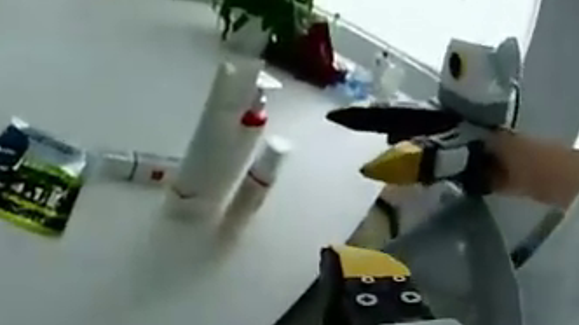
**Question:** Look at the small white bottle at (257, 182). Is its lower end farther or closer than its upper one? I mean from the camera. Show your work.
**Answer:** Ends: lower (230, 225); upper (281, 139)
Axis, upper to lower (right, down, forward): [-0.47, 0.81, 0.35]
Result: farther

